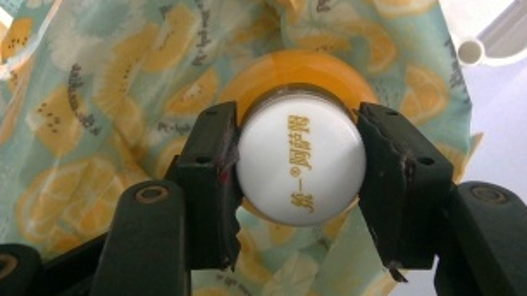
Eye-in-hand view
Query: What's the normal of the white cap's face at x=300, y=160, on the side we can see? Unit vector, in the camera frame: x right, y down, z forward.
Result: (-0.06, 0.25, -0.97)
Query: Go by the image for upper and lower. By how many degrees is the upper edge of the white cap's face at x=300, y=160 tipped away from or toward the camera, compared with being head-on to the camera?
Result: 16 deg toward the camera
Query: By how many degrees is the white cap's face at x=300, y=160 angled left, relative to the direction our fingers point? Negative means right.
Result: 4
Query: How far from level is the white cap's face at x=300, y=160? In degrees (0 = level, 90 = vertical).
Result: 5 deg
